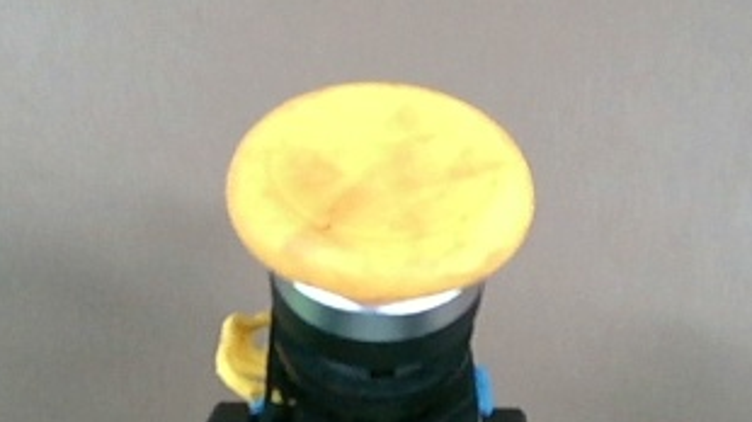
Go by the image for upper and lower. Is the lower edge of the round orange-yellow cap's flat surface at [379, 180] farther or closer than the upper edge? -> closer
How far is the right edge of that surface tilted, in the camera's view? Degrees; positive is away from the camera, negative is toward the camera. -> -1
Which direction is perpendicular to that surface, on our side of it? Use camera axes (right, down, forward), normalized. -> (-0.02, -0.67, -0.74)
